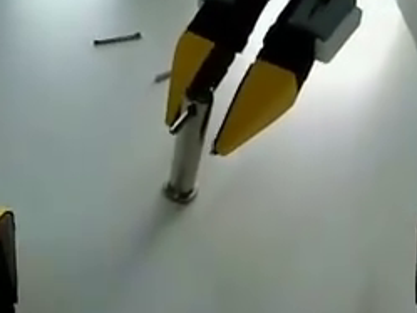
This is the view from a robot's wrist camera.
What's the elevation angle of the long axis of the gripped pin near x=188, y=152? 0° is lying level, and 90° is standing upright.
88 degrees
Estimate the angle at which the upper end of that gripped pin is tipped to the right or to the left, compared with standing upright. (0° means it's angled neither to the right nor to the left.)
0 degrees
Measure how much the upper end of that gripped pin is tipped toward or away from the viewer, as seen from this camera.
Toward by 40 degrees
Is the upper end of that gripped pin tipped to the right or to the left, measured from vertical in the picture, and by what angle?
Right by 13 degrees
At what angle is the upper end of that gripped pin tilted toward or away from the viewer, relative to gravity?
Away by 2 degrees
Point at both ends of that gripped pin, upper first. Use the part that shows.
x=200, y=102 and x=176, y=201
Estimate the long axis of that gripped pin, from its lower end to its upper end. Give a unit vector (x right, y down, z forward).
[0.21, -0.75, -0.62]
